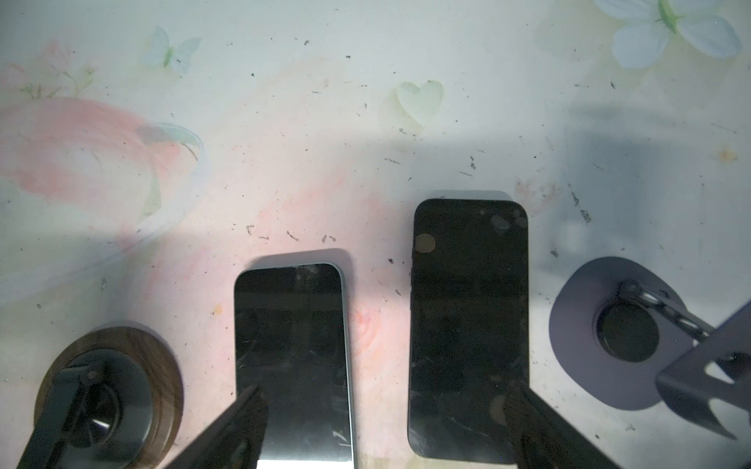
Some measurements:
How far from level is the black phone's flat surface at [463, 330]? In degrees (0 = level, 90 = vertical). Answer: 2 degrees
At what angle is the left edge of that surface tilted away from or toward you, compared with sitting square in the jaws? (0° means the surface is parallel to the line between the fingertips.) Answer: 5 degrees away
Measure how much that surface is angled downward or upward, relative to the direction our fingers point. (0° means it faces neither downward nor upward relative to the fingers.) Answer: 33 degrees up
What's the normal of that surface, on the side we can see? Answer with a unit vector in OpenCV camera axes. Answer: x=-0.09, y=-0.14, z=-0.99
